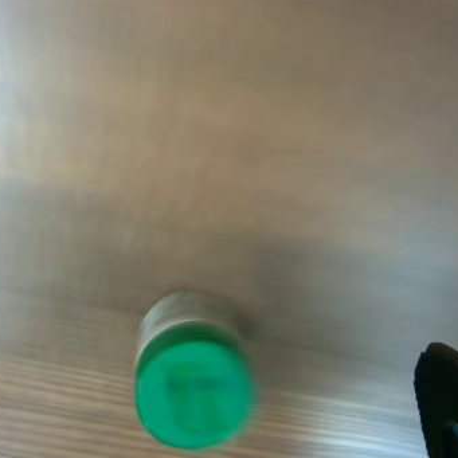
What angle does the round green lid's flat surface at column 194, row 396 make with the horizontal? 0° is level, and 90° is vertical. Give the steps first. Normal (right, down, forward): (0.08, 0.13, -0.99)
Up: (0.13, 0.16, -0.98)
Result: 3°
